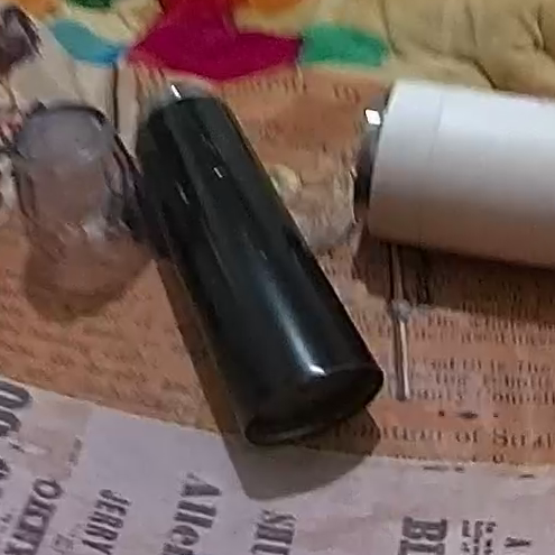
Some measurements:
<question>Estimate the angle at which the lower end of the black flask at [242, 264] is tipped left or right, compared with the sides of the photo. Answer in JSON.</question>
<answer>{"direction": "right", "degrees": 27}</answer>
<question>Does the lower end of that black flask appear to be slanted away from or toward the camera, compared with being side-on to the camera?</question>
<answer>Toward</answer>
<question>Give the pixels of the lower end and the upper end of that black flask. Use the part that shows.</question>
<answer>[328, 427] and [162, 96]</answer>
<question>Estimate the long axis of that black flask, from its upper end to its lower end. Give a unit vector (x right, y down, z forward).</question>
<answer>(0.38, 0.72, -0.58)</answer>
